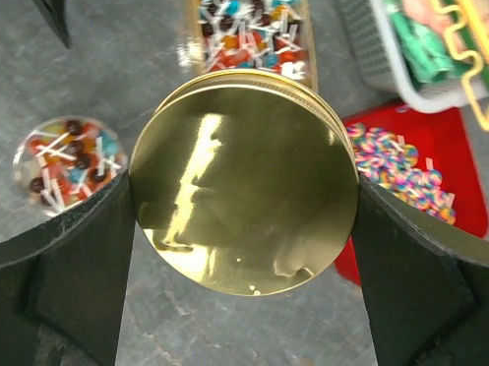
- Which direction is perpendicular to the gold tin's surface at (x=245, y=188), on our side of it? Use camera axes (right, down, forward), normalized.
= (-0.08, 0.43, -0.90)
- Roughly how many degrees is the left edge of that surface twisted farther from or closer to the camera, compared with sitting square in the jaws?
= Farther by 4 degrees
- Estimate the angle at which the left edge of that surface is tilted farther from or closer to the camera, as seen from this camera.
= Farther by 5 degrees
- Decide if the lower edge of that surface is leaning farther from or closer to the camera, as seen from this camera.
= Farther
